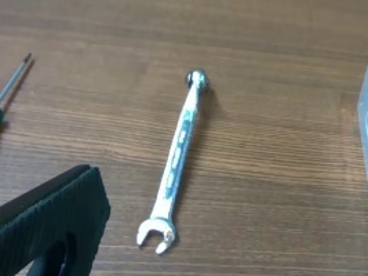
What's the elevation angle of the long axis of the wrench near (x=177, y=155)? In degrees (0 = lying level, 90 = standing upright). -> 5°
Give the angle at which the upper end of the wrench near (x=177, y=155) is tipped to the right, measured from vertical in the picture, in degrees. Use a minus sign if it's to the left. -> 15
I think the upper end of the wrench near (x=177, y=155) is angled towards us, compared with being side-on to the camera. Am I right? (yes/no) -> no
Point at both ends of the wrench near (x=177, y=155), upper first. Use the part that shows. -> (x=201, y=69) and (x=151, y=252)
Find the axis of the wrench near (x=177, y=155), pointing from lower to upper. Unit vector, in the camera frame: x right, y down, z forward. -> x=0.19, y=-0.78, z=0.60
